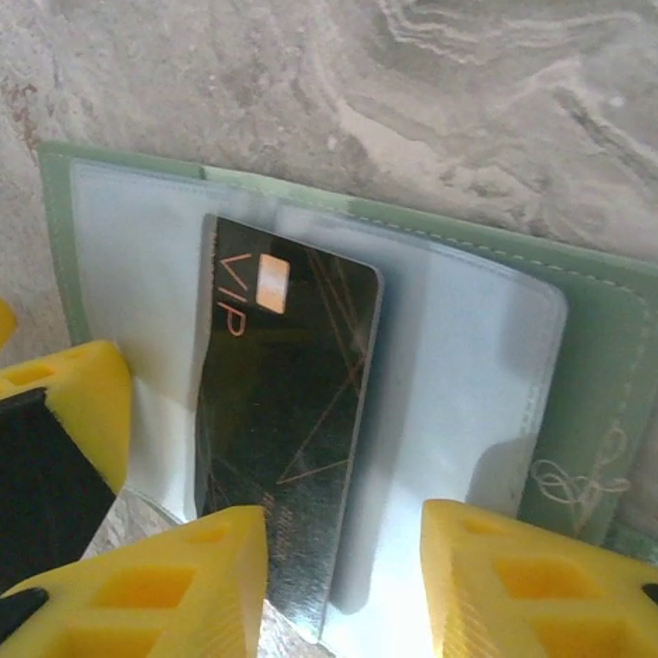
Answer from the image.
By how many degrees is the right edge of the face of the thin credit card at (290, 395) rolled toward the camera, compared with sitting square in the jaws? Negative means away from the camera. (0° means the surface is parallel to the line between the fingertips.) 37
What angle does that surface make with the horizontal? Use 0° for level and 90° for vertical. 2°
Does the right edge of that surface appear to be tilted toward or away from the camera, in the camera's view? toward the camera
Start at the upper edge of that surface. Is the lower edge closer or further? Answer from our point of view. further
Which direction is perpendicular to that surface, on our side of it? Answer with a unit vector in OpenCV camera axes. x=-0.62, y=0.18, z=-0.77
